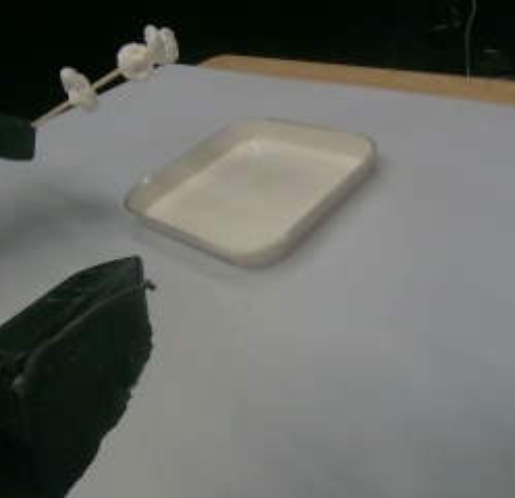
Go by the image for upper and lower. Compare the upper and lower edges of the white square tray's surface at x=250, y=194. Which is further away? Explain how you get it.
Normal (right, down, forward): x=-0.25, y=-0.75, z=-0.62
Result: upper

